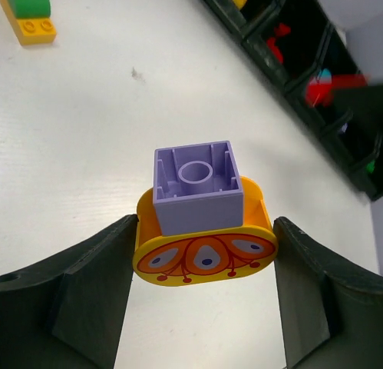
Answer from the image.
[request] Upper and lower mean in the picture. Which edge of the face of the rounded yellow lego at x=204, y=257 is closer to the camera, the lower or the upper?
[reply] The upper edge
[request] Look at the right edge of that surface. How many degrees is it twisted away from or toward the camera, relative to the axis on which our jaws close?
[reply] Away from the camera by 7 degrees
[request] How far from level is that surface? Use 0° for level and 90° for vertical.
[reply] 58 degrees
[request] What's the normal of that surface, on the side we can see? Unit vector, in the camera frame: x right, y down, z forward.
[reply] x=0.07, y=0.68, z=-0.73
